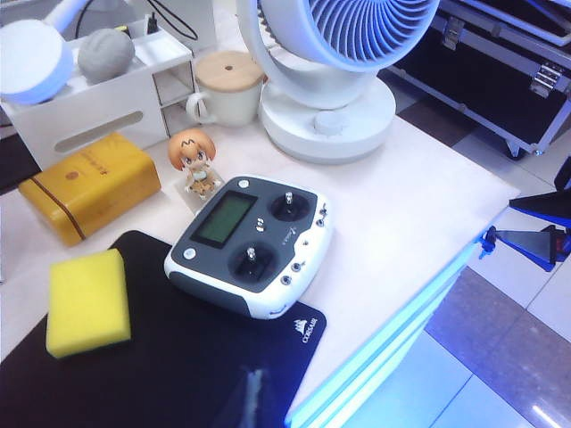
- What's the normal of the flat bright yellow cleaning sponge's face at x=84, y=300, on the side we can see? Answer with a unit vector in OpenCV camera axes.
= x=0.05, y=-0.62, z=-0.78
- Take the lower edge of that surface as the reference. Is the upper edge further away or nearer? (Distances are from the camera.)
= further away
